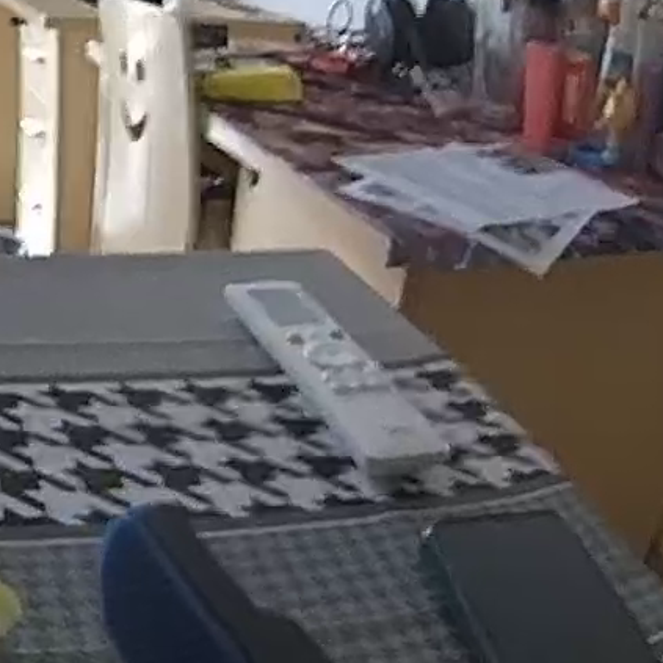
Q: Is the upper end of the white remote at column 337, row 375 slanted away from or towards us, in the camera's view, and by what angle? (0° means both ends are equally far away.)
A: 50° away from us.
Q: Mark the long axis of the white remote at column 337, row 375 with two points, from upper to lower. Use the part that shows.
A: column 242, row 270 and column 426, row 483
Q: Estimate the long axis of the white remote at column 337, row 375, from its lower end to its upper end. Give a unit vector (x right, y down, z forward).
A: [-0.46, -0.44, 0.77]
